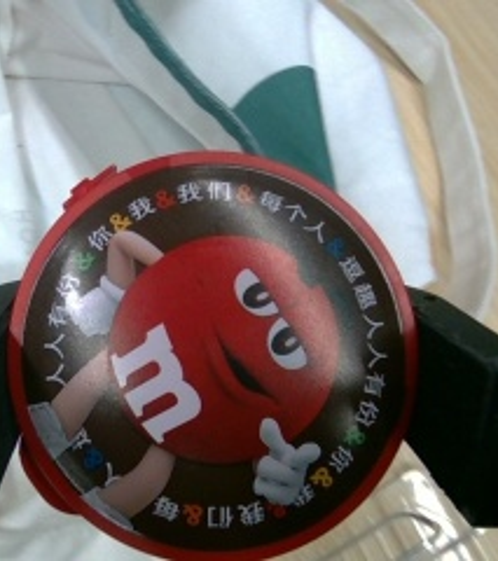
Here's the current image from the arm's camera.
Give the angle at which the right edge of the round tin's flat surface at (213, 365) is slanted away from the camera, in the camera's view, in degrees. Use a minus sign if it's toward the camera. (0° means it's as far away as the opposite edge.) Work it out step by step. Normal (right, down, forward): x=0.20, y=0.04, z=-0.98
Result: 8
